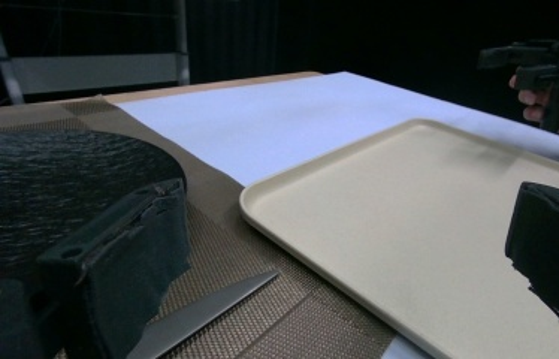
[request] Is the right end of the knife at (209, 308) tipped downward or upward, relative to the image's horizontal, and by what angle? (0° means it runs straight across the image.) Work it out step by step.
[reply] Ends: right (276, 269); left (126, 355)
Result: up by 30 deg
